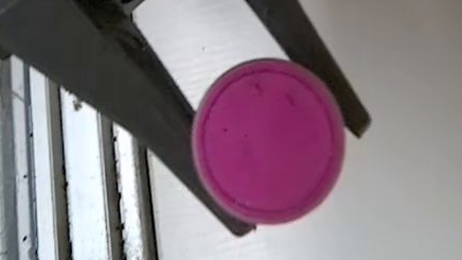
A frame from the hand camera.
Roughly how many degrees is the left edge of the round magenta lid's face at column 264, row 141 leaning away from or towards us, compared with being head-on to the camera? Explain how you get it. Normal (right, down, forward): x=-0.08, y=0.05, z=-1.00
Result: away from us by 2 deg
